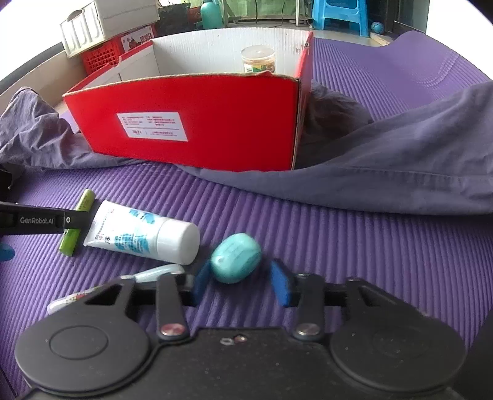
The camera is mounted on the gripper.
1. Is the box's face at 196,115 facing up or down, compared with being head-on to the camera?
down
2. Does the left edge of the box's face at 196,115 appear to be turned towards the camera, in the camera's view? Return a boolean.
false
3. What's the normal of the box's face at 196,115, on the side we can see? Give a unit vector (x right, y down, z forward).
x=-0.28, y=0.80, z=-0.53
